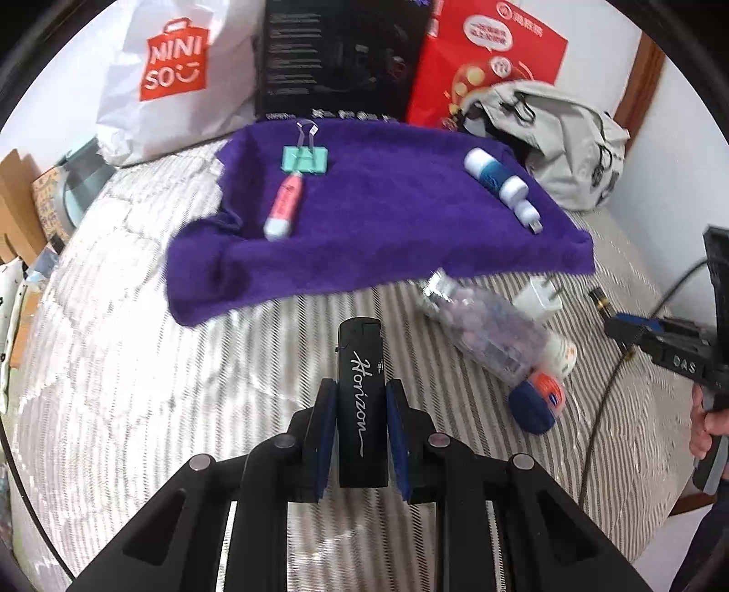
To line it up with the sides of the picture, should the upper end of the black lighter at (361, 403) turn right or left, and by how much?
turn it right by 1 degree
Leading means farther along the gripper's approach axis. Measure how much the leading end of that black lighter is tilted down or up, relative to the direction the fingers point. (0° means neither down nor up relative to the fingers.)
up by 45 degrees
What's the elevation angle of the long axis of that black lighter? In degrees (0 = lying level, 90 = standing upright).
1 degree
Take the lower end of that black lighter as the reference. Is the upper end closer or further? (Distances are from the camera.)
further
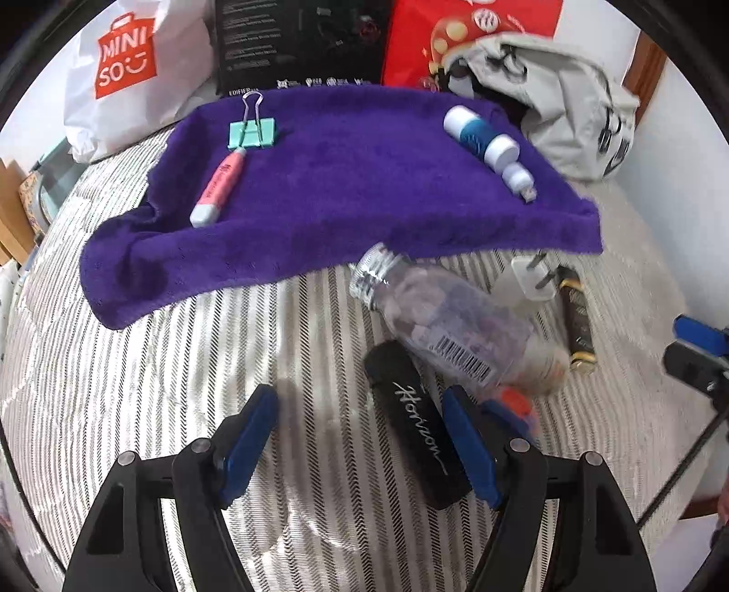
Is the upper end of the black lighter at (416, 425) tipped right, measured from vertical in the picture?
no
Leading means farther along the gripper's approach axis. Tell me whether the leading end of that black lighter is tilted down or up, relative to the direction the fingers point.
up
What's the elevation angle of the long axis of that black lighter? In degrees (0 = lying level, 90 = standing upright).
5 degrees
